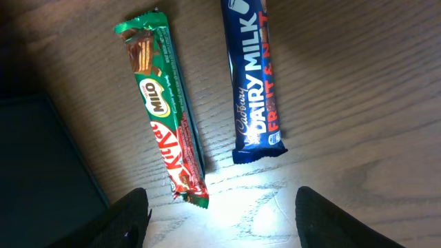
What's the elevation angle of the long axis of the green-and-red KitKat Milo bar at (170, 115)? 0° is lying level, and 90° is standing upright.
3°
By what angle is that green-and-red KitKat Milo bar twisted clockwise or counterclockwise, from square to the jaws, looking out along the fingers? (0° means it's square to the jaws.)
13° counterclockwise
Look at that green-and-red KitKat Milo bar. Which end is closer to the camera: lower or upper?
upper
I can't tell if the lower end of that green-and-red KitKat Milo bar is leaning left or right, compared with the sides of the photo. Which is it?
right
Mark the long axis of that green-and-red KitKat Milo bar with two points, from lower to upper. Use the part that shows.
(196, 211) and (143, 13)
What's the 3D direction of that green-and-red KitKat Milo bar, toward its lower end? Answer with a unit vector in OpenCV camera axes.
(0.21, 0.95, 0.21)
